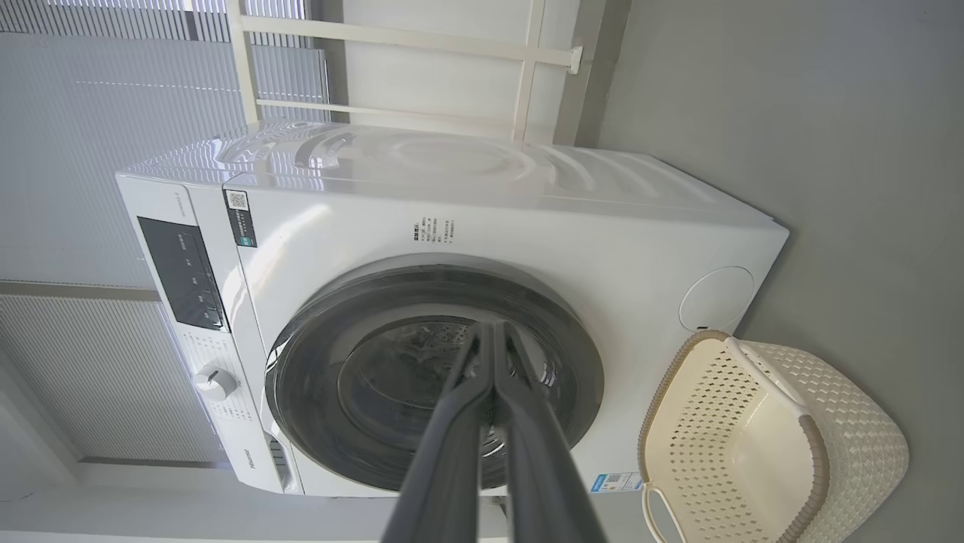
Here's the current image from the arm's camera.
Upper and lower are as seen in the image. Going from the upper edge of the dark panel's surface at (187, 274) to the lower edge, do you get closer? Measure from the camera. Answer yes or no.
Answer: No
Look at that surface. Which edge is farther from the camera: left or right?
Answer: The left edge
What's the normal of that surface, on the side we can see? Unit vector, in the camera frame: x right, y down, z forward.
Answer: x=-0.09, y=0.47, z=-0.88
